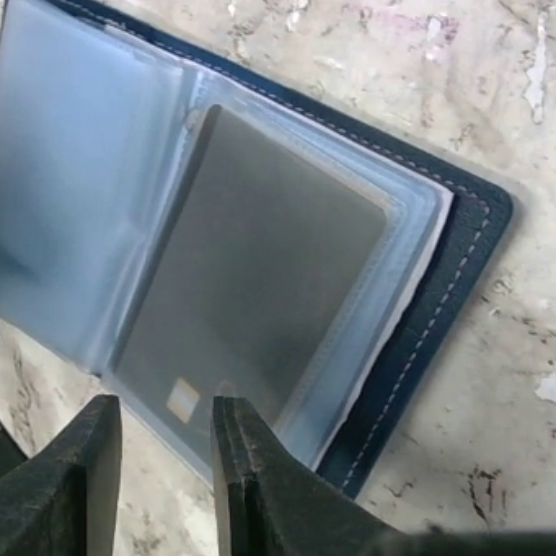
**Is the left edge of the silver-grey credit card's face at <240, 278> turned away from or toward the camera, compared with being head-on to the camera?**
away

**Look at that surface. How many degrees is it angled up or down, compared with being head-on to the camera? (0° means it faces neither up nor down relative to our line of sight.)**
10° down

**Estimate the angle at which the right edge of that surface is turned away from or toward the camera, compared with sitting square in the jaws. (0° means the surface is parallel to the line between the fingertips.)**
38° toward

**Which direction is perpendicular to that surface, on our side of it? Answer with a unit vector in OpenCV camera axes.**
(-0.52, 0.14, -0.84)

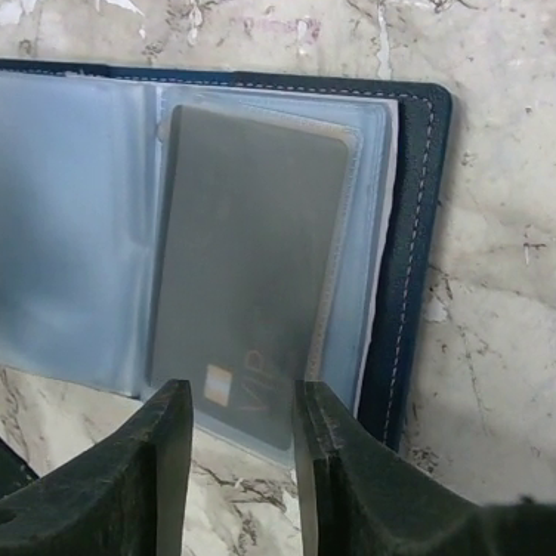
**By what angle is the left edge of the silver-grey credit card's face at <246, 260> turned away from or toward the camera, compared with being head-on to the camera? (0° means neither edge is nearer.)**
32° away

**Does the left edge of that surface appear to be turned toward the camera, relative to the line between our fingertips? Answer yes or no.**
no

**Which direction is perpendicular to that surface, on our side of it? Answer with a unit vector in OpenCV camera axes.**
(-0.49, 0.16, -0.86)

